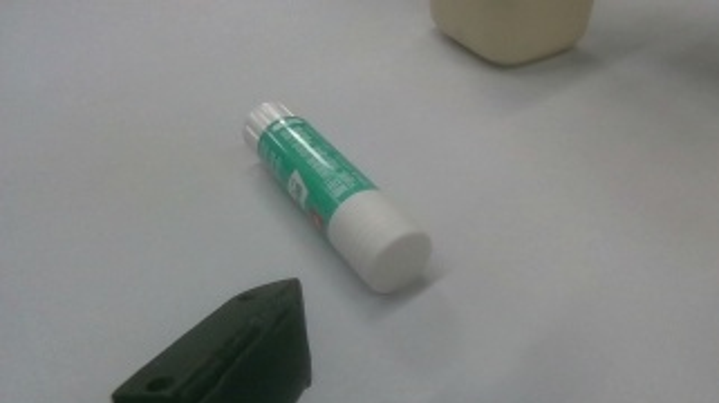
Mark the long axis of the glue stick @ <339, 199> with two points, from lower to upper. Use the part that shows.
<415, 278> and <254, 110>
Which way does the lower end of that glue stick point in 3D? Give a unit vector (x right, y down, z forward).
[0.53, 0.54, -0.65]
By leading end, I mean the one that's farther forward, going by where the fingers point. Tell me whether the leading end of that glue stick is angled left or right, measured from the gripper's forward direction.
left
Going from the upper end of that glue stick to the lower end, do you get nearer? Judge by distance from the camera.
yes
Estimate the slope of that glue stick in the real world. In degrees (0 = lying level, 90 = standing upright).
2°
